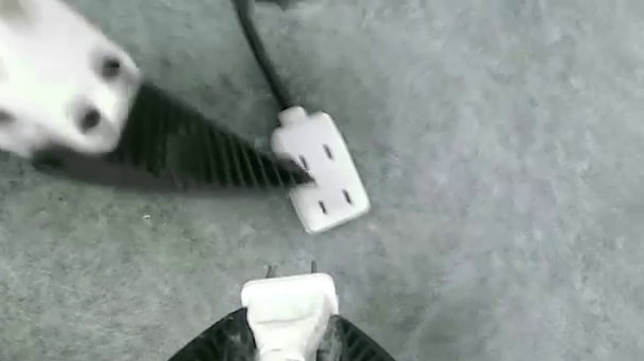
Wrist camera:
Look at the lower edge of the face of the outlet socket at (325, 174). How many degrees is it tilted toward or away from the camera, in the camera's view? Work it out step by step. Normal (right, down, forward): [0.16, -0.11, -0.98]
Result: Toward the camera by 7°
